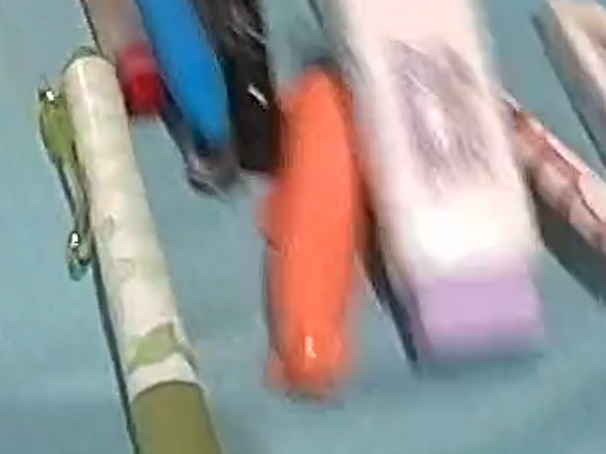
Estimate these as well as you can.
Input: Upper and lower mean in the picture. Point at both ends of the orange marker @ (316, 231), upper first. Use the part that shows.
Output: (320, 64) and (310, 399)
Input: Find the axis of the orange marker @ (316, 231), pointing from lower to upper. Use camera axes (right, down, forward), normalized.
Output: (0.03, -0.79, 0.61)
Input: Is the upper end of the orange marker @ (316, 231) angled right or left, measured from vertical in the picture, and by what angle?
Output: 2 deg right
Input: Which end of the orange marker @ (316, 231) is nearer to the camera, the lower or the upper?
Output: The lower end
